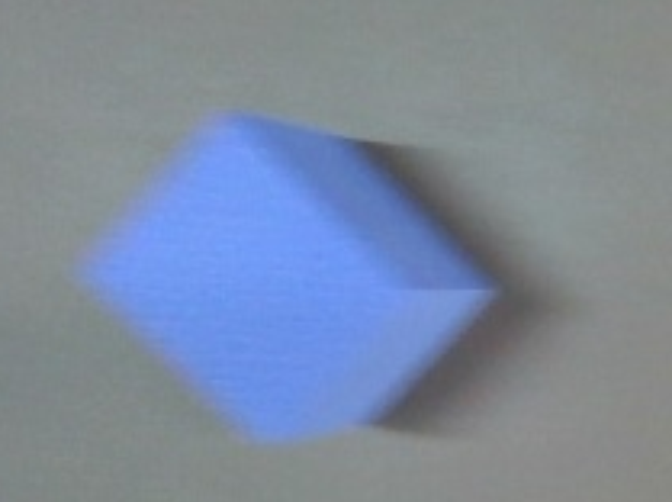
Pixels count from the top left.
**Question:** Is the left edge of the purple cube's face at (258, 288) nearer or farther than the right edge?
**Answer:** farther

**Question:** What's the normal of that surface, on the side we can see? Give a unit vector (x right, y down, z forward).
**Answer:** (-0.43, 0.08, -0.90)

